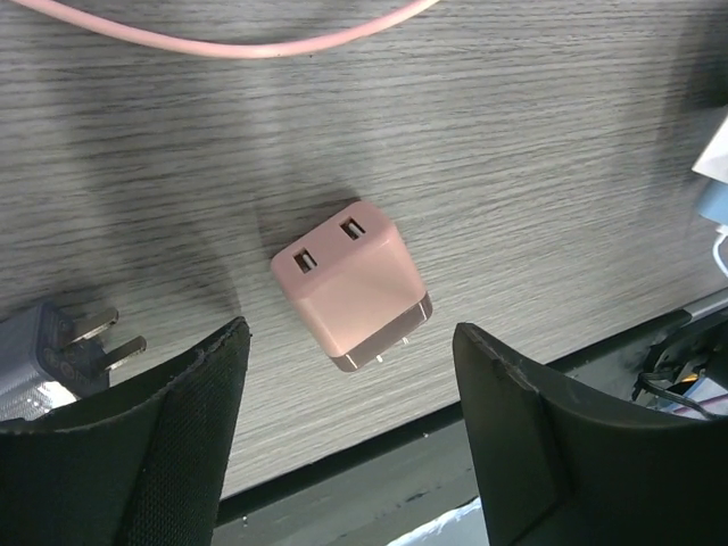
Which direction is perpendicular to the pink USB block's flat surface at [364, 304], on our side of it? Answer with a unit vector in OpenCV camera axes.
(0.43, 0.45, -0.79)

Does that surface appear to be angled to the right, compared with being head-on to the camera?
yep

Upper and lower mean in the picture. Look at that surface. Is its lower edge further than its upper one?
yep

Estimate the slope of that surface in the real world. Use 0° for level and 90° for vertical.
5°

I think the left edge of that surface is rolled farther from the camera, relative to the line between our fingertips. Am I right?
nope

